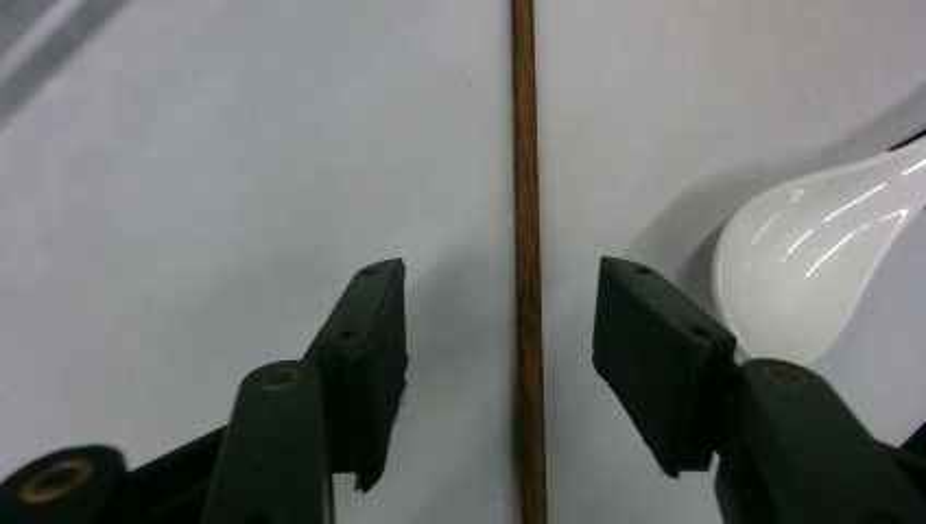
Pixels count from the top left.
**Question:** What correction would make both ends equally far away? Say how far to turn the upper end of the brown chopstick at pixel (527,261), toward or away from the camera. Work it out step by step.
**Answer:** Ends: upper (523,0); lower (531,523)
Axis, lower to upper (right, down, forward): x=-0.02, y=-1.00, z=-0.04
Result: turn it 3° away from the camera

